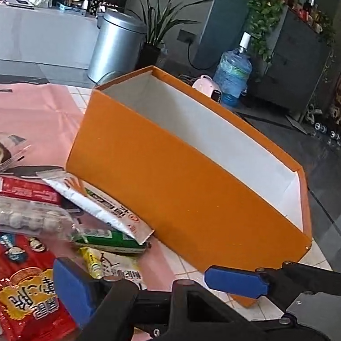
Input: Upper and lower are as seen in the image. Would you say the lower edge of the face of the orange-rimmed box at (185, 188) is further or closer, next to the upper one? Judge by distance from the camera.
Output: further
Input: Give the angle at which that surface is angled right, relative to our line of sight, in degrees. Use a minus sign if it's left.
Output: -17
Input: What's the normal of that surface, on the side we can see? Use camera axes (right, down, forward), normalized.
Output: (-0.29, 0.38, -0.88)
